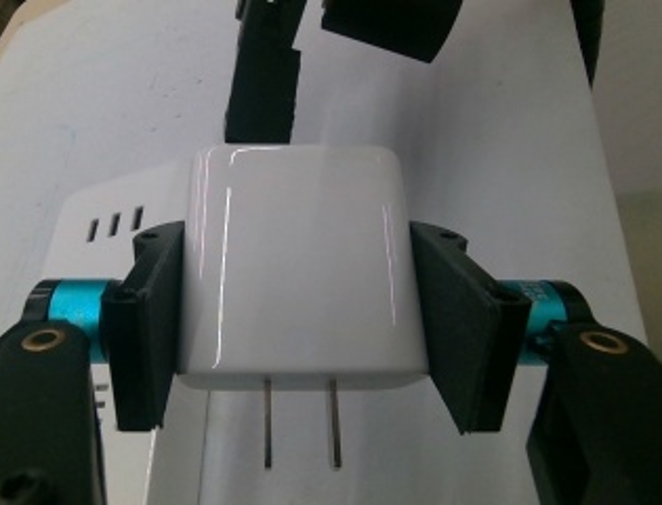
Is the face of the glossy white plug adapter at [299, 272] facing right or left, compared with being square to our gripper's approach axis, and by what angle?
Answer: Right by 2 degrees
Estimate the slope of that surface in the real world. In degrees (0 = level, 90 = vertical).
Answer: 29 degrees
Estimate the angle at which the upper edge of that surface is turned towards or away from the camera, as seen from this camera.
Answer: Away by 23 degrees
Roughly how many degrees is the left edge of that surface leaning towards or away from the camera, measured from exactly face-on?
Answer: Towards by 7 degrees
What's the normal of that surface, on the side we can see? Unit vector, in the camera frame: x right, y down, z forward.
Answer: x=0.17, y=-0.43, z=-0.89
